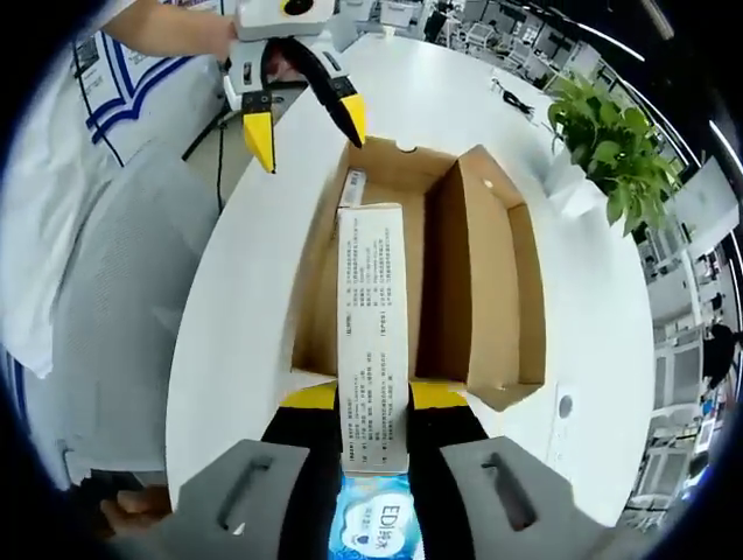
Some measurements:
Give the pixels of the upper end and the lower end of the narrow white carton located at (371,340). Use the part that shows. (370,204) and (373,474)
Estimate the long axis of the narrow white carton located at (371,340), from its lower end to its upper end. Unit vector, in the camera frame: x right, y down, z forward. x=-0.01, y=-0.97, z=0.23
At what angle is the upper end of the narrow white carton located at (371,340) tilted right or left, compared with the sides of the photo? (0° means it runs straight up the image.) 1° left
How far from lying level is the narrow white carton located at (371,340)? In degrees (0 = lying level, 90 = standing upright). 8°
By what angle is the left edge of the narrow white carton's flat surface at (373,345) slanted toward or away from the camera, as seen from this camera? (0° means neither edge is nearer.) 2° away from the camera
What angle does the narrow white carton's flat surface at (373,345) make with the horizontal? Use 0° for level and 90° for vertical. 12°
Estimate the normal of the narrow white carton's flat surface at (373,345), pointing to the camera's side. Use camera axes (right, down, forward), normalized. x=-0.04, y=-0.22, z=-0.97
